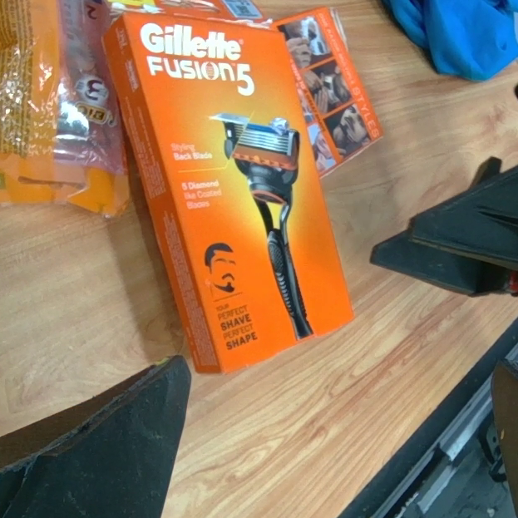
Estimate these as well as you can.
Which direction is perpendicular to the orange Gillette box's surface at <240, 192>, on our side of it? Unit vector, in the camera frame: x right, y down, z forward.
(0.59, -0.17, -0.79)

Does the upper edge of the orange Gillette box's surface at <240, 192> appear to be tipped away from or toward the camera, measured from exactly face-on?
Away from the camera.

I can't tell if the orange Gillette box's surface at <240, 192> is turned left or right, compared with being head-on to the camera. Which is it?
Right.

